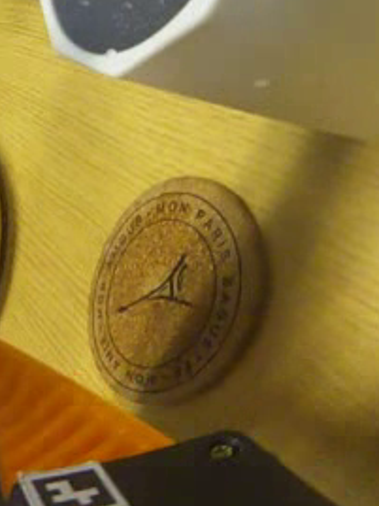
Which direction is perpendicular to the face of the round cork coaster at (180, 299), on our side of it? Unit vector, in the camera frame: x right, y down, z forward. x=-0.71, y=-0.08, z=-0.70
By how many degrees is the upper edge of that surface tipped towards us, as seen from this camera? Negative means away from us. -4
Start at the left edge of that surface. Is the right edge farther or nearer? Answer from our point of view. Nearer
